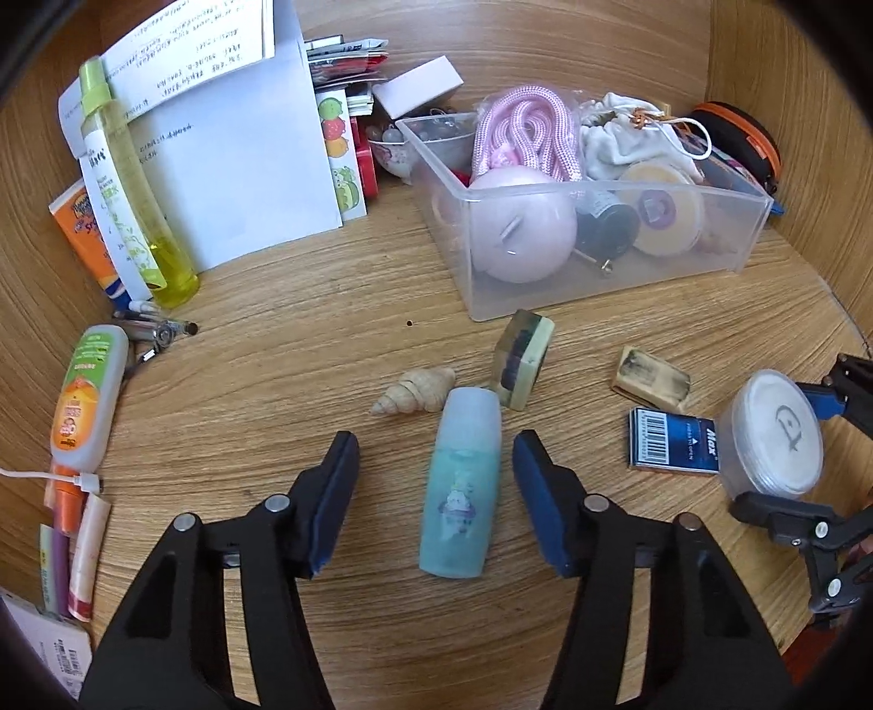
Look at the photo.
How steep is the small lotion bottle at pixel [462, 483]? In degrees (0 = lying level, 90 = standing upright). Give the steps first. Ends: lower [449, 577]; upper [473, 387]
Axis, upper to lower (right, down, forward): (-0.15, 0.80, -0.58)
Up: (-0.06, -0.62, -0.78)
Result: 2°
